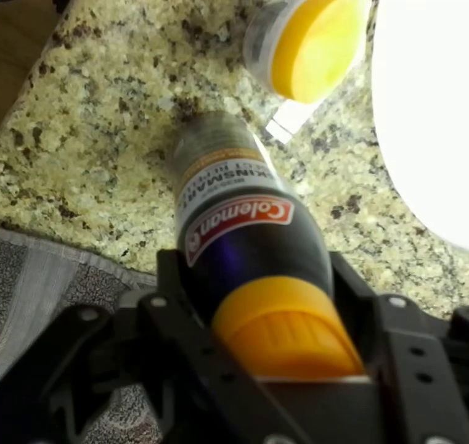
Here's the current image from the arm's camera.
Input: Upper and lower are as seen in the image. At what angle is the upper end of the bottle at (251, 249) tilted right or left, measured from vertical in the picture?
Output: left by 21 degrees
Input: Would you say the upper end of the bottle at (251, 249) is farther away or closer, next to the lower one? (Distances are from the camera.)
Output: farther away
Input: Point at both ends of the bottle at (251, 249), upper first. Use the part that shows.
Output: (201, 115) and (306, 393)
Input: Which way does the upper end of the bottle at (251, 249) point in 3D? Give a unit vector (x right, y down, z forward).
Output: [-0.20, -0.57, 0.80]
